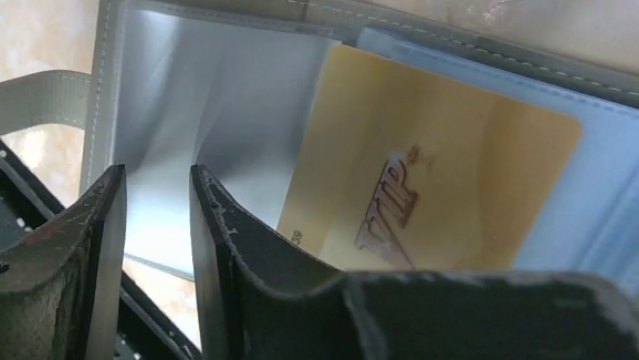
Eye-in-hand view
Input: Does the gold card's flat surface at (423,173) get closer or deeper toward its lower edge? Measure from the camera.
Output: Deeper.
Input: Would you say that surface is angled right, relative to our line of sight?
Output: No.
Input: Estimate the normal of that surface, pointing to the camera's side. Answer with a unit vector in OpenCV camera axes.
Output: [-0.40, 0.31, -0.86]
